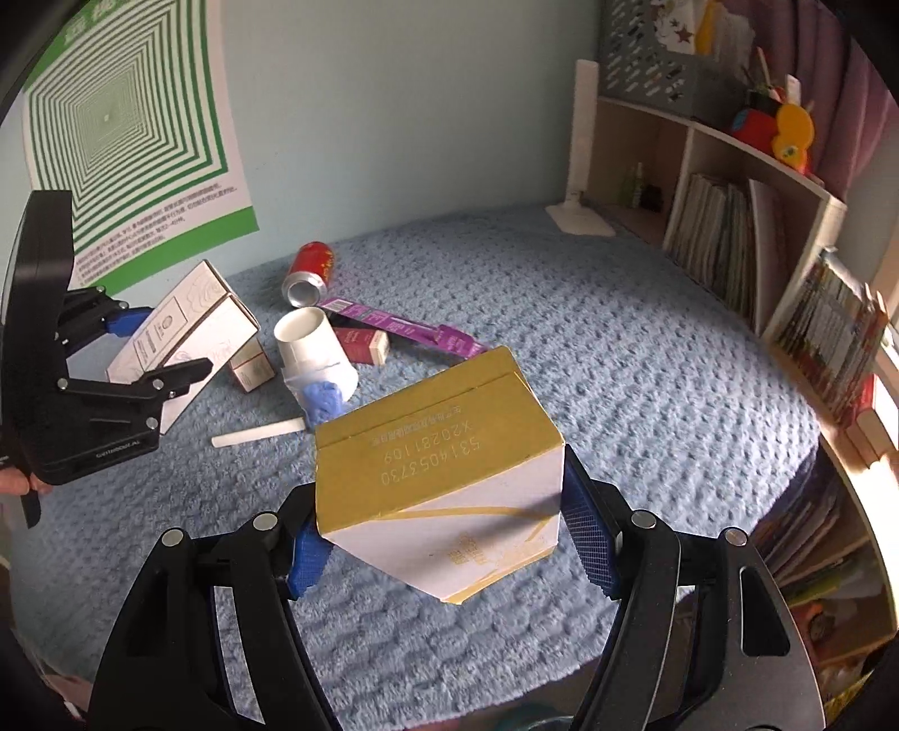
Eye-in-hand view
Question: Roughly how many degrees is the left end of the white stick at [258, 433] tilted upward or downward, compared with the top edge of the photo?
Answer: 13 deg down

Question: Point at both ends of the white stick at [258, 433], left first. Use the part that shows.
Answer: [211, 444] and [305, 423]

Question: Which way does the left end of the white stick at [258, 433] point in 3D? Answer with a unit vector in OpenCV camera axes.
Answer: x=-0.96, y=0.23, z=-0.17

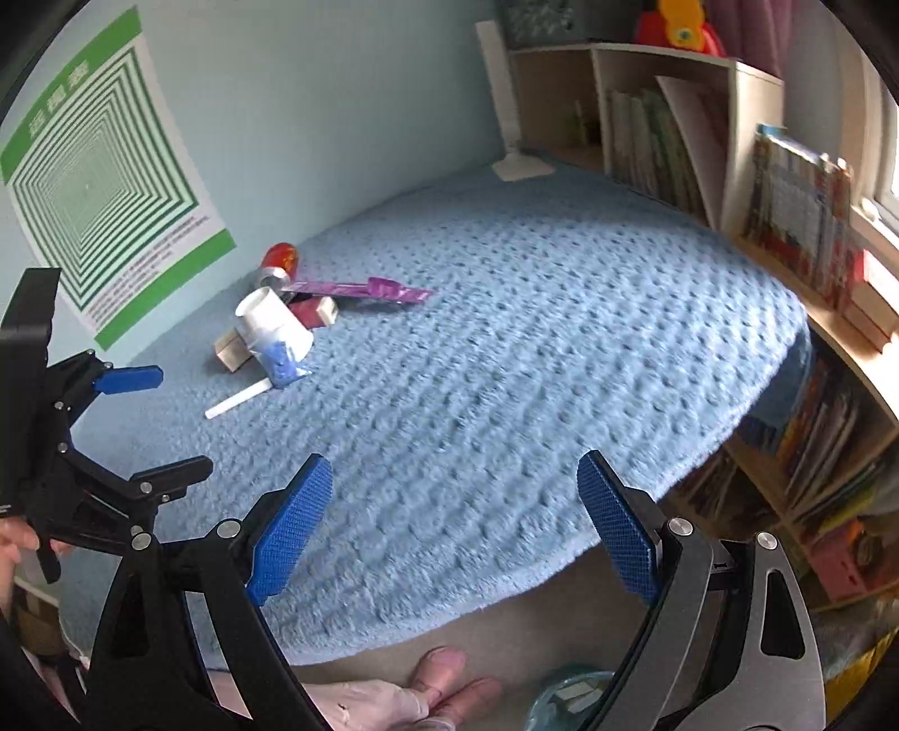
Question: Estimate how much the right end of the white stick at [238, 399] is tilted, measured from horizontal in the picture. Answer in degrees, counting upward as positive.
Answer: 28

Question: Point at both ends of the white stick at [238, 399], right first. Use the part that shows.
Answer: [271, 382] and [205, 416]

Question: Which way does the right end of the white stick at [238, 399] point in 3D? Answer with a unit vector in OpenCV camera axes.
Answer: x=0.92, y=-0.40, z=0.05

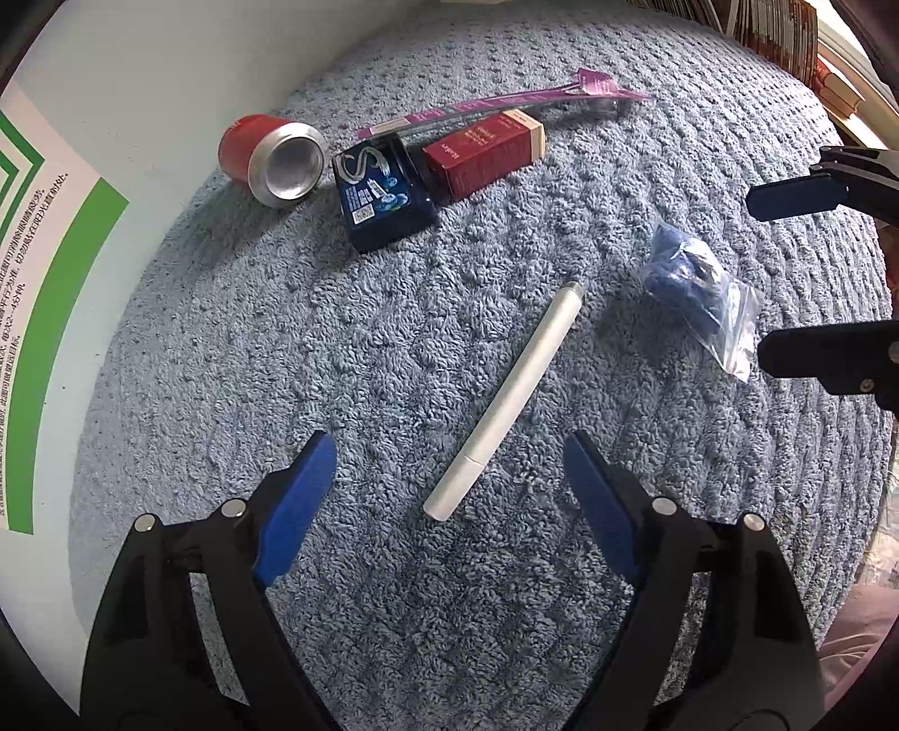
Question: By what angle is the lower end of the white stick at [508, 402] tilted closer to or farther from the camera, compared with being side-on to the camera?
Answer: 9 deg closer

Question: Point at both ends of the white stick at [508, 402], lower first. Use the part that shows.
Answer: [431, 517] and [578, 283]

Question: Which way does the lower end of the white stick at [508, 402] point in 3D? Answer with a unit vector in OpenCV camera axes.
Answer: x=-0.55, y=0.82, z=-0.13

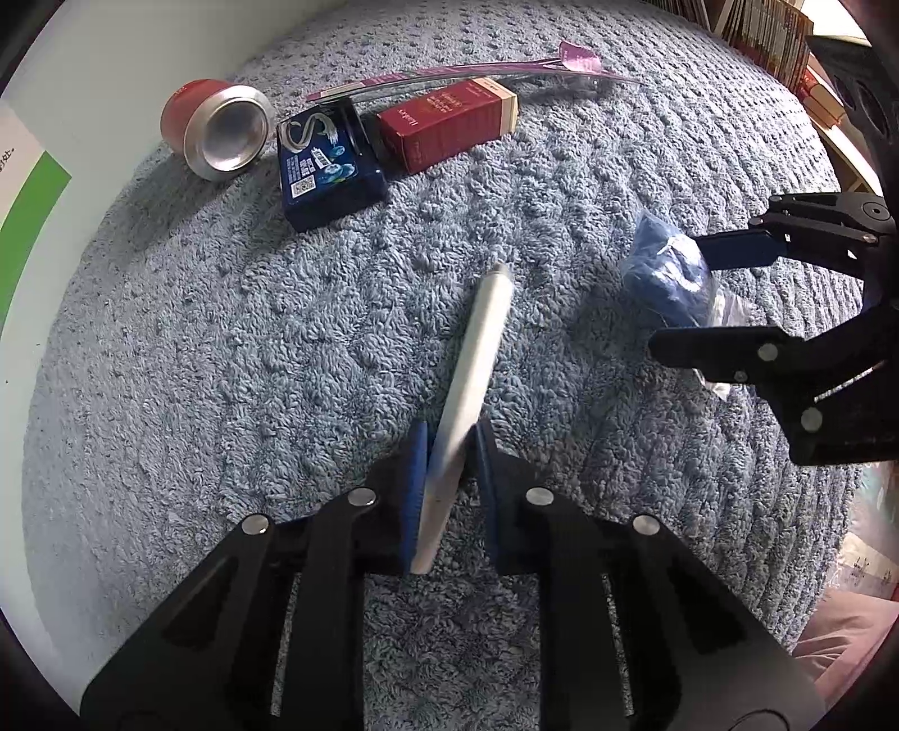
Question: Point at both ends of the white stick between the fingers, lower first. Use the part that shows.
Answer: [415, 573] and [500, 263]

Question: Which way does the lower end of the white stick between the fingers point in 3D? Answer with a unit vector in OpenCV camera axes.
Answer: x=-0.27, y=0.95, z=-0.18

